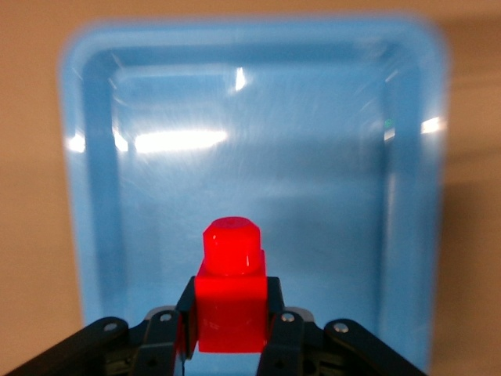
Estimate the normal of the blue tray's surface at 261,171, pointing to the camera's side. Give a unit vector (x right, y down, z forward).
[-0.02, 0.13, -0.99]
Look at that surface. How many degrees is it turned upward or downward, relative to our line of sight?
4 degrees downward.
